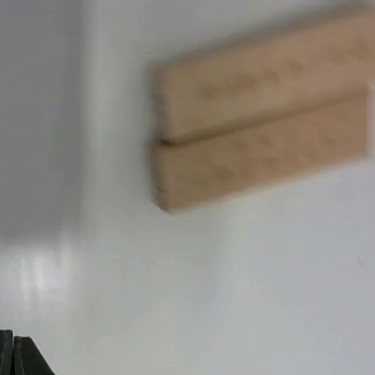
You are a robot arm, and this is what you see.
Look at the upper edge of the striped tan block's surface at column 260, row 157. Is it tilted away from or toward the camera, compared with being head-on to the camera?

Toward the camera

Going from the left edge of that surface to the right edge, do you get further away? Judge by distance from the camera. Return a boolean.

True

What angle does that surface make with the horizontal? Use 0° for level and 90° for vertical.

1 deg

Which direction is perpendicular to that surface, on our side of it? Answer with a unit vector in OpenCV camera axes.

x=0.35, y=0.28, z=-0.89

